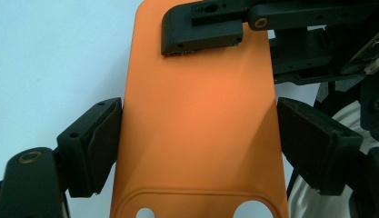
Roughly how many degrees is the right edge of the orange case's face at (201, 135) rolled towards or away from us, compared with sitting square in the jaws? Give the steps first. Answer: Normal (right, down, forward): x=0.06, y=-0.20, z=-0.98
Line between the fingertips: x=1.00, y=0.00, z=0.02
Result: 2° away from us.
